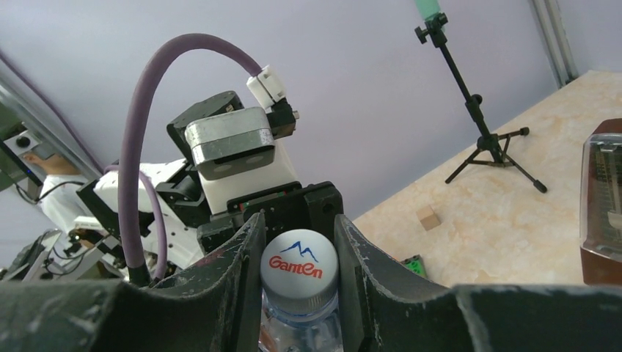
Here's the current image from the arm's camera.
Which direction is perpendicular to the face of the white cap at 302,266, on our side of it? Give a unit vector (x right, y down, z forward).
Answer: [-0.05, -0.66, -0.75]
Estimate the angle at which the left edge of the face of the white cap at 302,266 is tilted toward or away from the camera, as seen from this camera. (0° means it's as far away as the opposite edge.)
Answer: Away from the camera by 5°.
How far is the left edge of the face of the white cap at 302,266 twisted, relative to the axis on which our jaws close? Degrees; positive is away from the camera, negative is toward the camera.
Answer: 4
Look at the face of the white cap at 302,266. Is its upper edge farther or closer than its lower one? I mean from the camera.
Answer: Farther.
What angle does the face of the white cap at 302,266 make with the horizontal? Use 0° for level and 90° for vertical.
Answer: 38°.
